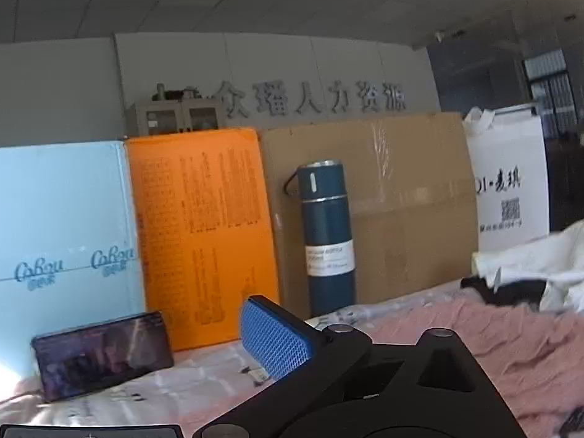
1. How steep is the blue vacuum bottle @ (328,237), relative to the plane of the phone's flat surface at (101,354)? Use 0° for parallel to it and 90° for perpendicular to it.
16°
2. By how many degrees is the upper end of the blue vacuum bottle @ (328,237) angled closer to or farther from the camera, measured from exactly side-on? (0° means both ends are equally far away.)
closer to the camera by 7°
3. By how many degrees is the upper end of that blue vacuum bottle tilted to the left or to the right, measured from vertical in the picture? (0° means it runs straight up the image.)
to the left by 5°
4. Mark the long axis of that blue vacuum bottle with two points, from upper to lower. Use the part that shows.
(319,161) and (332,313)
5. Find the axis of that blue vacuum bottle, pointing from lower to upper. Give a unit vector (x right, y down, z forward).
[-0.12, -0.99, -0.07]
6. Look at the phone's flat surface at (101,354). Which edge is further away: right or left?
the right edge
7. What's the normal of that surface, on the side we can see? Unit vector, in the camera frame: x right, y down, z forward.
[0.69, -0.31, -0.65]
